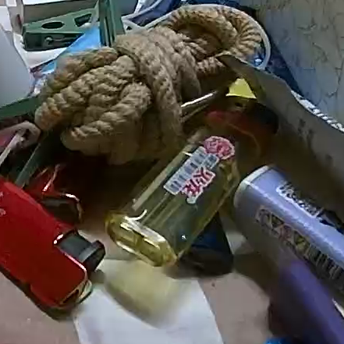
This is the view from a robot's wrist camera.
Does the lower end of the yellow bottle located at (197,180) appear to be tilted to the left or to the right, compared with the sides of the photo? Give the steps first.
Ends: lower (132,257); upper (261,103)
Result: to the left
